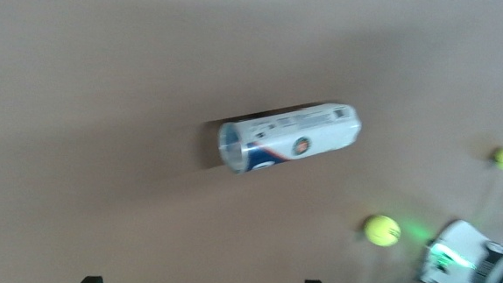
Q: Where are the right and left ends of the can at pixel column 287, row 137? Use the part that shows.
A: column 360, row 120 and column 220, row 154
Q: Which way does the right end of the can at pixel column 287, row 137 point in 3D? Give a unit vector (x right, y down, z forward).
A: [0.87, -0.20, 0.46]
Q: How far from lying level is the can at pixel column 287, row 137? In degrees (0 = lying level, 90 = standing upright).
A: 0°.
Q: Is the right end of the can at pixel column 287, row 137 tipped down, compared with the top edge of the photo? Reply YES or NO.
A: NO
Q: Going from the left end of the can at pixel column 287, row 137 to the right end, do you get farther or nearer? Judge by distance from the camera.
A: Farther.
